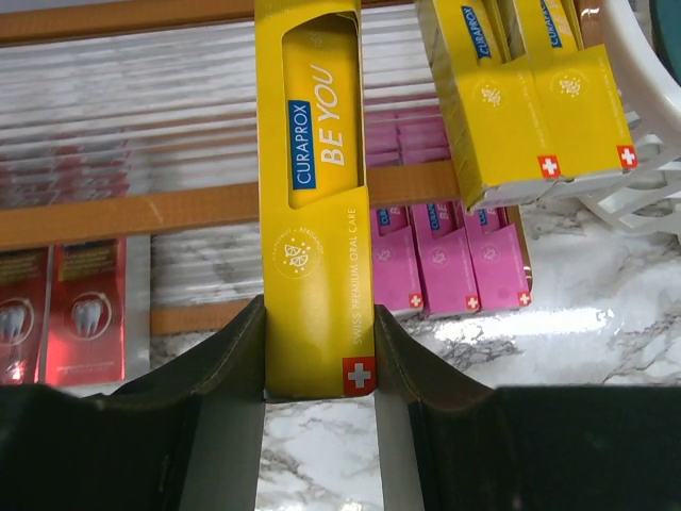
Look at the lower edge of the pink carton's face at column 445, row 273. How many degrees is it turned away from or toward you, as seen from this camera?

13 deg toward me

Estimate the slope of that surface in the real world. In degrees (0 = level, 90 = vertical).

2 deg

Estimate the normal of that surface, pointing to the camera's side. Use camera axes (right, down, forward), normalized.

[-0.05, -0.26, -0.97]

